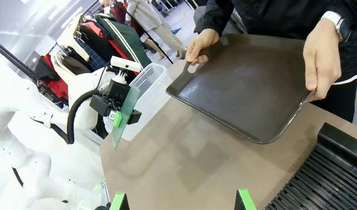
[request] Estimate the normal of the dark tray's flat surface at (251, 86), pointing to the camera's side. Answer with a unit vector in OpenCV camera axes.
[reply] [-0.62, -0.60, -0.50]
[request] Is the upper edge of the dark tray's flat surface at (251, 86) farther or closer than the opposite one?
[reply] Farther.
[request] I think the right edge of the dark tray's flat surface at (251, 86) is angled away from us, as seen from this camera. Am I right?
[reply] No.
